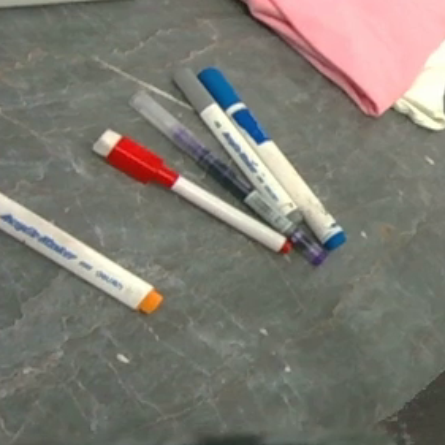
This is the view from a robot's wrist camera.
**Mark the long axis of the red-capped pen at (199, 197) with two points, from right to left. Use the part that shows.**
(288, 249) and (99, 138)

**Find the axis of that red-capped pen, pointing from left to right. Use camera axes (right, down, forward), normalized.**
(0.83, 0.53, 0.15)

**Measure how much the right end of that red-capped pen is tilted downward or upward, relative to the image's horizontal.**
Down by 30 degrees.

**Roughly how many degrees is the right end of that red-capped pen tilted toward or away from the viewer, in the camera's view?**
Away by 6 degrees.

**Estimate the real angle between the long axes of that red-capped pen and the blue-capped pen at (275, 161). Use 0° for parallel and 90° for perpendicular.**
36 degrees.

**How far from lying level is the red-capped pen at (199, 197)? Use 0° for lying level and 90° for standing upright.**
2 degrees.

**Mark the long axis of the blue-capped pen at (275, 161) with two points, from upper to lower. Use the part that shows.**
(205, 69) and (340, 245)

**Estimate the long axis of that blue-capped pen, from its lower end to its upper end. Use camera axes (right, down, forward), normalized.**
(-0.53, -0.78, 0.34)

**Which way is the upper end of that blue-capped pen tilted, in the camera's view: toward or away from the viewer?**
Away.

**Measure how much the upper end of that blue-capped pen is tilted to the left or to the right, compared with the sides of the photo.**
Left by 37 degrees.

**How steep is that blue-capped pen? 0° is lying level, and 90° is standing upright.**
0 degrees.

